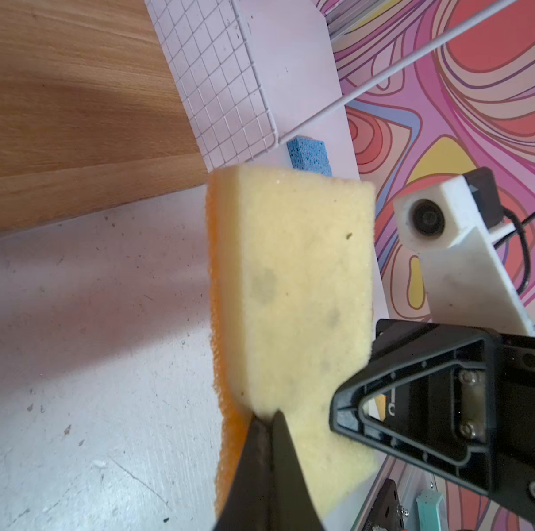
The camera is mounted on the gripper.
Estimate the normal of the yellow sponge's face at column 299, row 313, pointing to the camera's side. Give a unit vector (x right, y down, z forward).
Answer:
[0.59, 0.11, -0.80]
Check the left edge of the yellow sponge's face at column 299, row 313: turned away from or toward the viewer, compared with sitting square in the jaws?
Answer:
toward the viewer
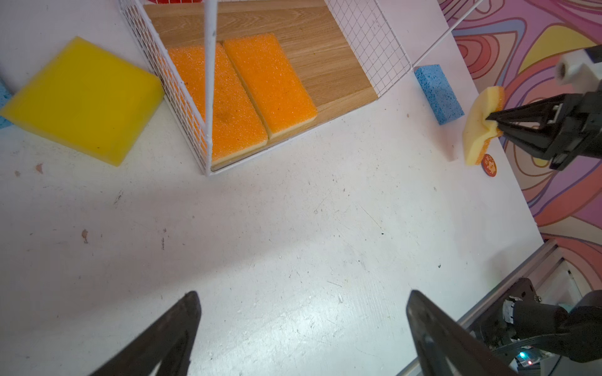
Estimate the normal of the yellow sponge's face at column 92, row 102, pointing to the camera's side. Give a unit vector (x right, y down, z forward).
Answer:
[0.35, -0.26, -0.90]
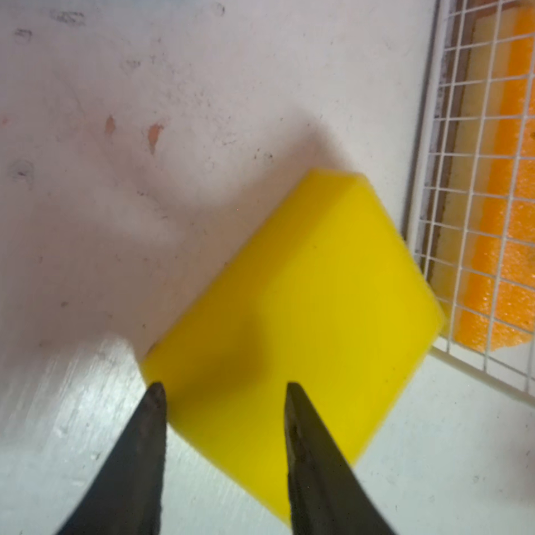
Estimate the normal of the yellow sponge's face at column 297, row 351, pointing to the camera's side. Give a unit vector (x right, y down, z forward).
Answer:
[0.46, 0.27, -0.84]
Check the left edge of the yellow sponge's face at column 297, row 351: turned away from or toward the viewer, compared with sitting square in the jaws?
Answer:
toward the viewer
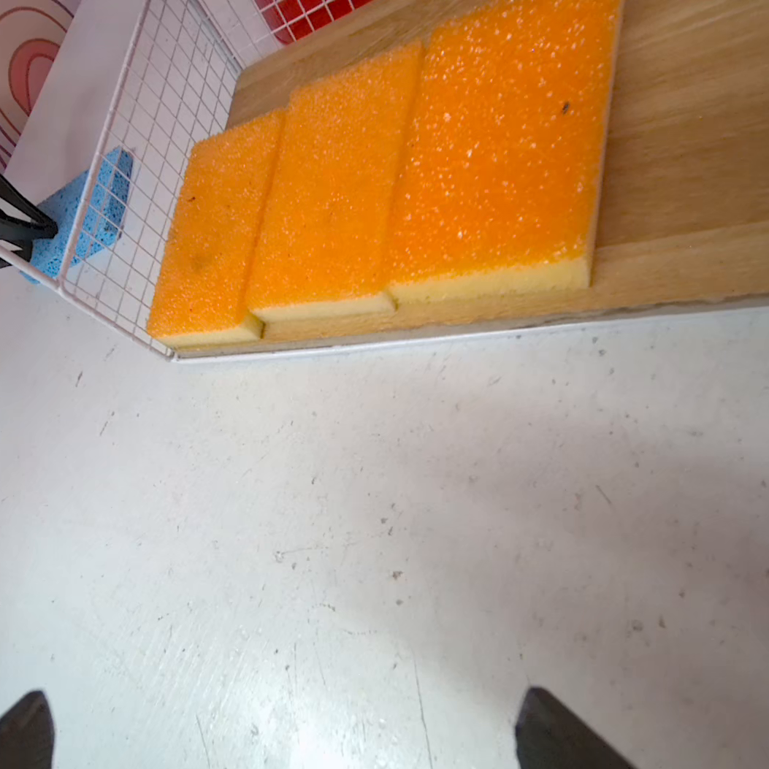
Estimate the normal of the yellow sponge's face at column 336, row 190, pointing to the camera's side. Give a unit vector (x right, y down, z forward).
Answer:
[-0.38, -0.36, -0.85]
